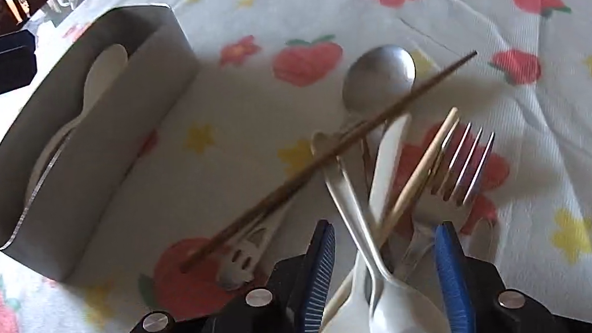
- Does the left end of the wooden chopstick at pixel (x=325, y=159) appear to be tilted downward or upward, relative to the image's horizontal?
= downward
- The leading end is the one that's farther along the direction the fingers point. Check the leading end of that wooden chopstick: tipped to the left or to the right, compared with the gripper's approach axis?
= to the right
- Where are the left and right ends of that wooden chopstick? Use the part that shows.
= (x=180, y=270) and (x=475, y=51)
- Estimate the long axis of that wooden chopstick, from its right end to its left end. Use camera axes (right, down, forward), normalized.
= [-0.81, 0.59, -0.06]
